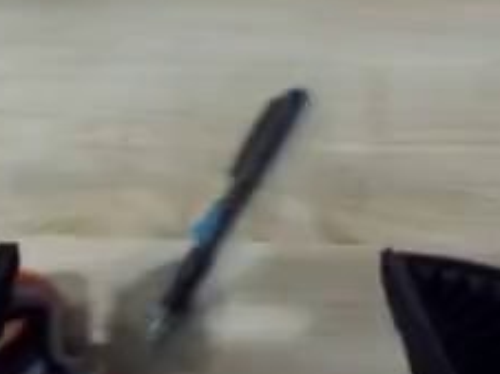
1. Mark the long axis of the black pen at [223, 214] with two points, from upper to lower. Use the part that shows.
[295, 85] and [151, 343]
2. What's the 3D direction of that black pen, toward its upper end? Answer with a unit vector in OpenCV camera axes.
(0.48, -0.86, 0.17)
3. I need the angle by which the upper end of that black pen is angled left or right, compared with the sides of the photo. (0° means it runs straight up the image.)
29° right
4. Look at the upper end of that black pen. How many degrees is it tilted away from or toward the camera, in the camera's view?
8° away
